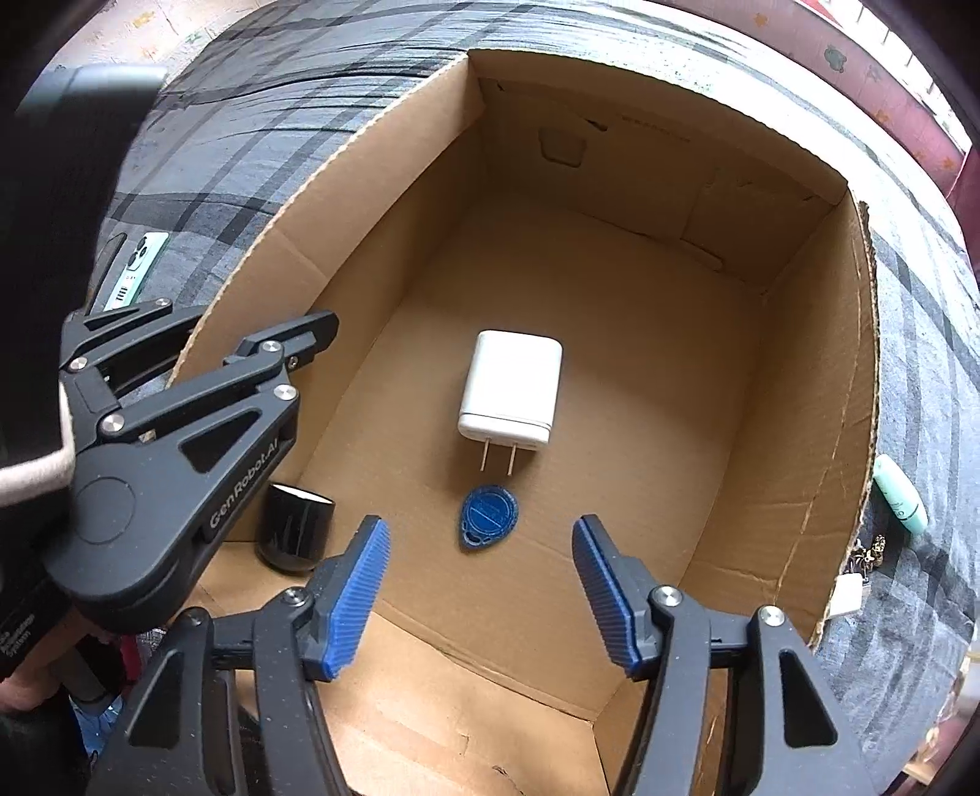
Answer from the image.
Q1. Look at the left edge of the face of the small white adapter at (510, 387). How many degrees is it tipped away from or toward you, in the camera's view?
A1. 0 degrees

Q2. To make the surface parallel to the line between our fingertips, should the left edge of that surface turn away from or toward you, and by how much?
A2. Turn it toward me by 4 degrees

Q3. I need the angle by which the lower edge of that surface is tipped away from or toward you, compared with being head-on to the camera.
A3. Toward by 19 degrees

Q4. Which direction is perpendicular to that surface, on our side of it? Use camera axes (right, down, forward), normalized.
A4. [-0.05, -0.30, -0.95]

